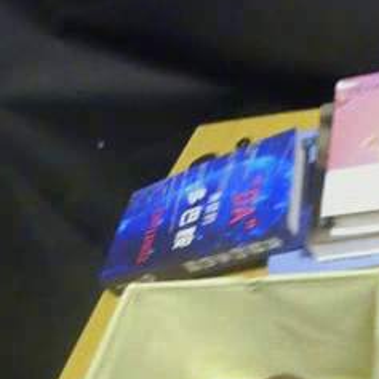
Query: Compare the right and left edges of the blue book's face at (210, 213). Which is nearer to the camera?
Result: Right
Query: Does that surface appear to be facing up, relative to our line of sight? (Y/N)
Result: Y
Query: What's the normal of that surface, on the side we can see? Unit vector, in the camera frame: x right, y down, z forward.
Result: x=-0.58, y=-0.64, z=-0.50
